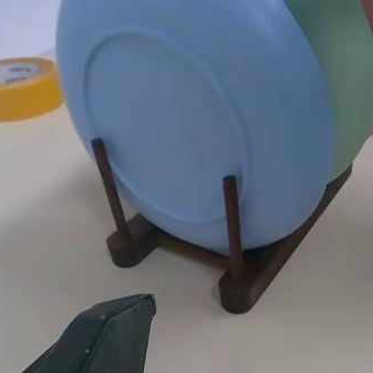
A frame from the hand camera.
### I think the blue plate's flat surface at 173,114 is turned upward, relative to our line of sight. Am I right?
no

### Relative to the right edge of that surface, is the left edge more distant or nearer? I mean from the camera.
more distant

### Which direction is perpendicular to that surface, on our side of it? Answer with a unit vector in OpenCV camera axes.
[-0.57, 0.52, -0.64]

